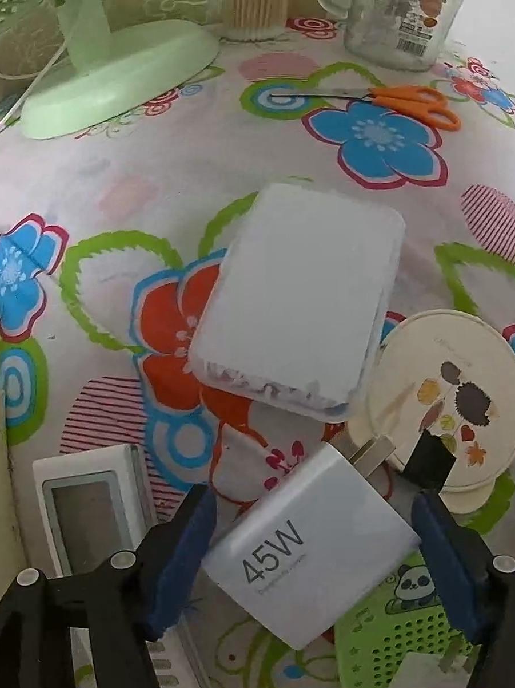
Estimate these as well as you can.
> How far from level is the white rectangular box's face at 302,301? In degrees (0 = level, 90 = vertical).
1 deg
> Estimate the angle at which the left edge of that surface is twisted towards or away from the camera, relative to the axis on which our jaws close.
5 deg towards the camera
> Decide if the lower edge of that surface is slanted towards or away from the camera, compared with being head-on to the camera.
Towards the camera
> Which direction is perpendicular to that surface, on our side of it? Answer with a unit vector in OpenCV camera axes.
(-0.05, -0.29, -0.96)
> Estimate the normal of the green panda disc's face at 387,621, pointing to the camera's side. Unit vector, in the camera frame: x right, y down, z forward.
(-0.07, -0.28, -0.96)
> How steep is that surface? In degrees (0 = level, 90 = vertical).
2 deg
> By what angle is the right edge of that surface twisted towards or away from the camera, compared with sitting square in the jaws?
4 deg away from the camera
